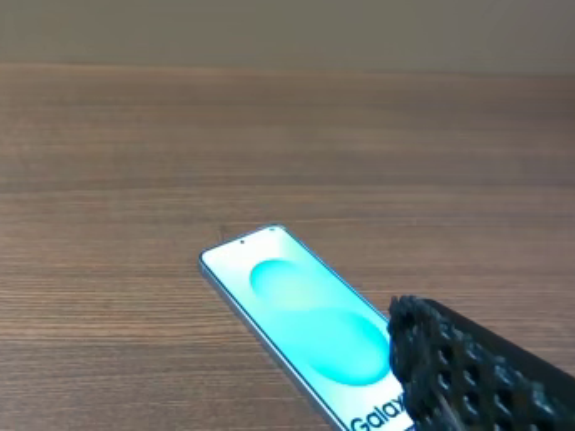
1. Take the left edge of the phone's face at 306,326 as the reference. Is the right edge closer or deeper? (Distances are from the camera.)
Deeper.
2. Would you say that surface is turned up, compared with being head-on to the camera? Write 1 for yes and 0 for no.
1
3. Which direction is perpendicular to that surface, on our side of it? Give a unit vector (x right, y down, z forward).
x=0.15, y=-0.76, z=-0.63
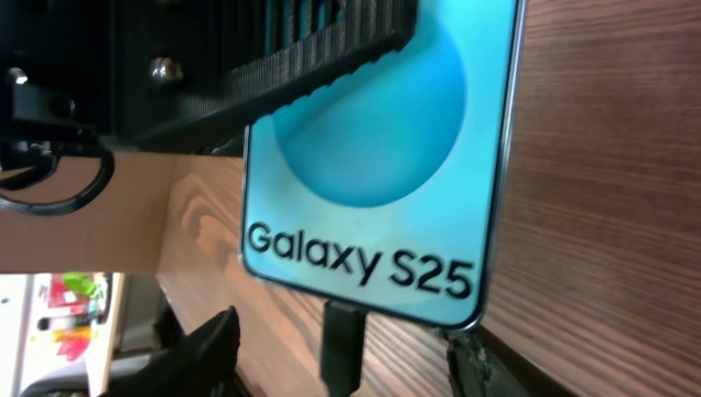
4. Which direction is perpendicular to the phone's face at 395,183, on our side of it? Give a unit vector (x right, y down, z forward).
x=-0.41, y=0.03, z=-0.91
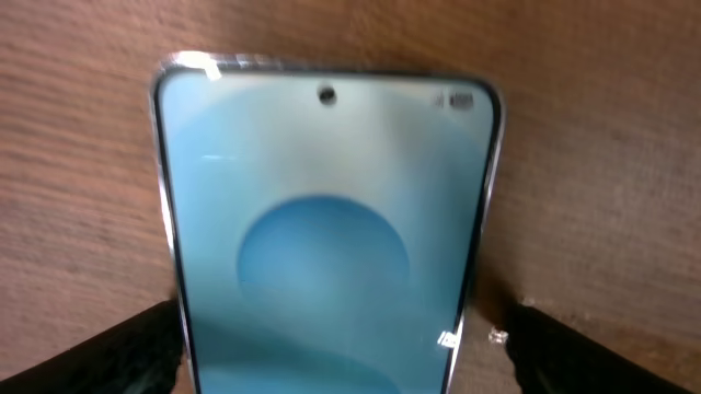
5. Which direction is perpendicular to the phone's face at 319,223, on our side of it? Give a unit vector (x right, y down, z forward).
x=0.03, y=0.33, z=-0.94
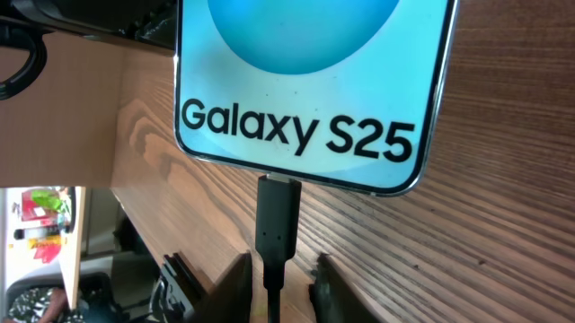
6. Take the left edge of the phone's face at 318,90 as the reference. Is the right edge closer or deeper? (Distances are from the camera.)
Closer.
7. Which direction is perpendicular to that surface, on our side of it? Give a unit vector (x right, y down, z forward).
x=-0.37, y=0.15, z=-0.92
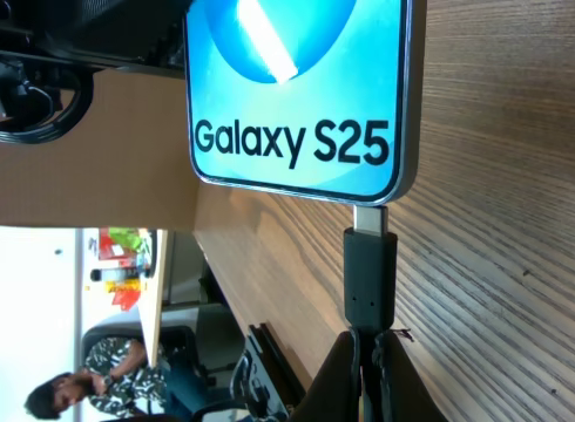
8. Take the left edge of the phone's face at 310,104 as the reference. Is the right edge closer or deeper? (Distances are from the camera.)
Closer.
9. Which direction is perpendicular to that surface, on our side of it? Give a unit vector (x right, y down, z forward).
x=-0.71, y=0.15, z=-0.69
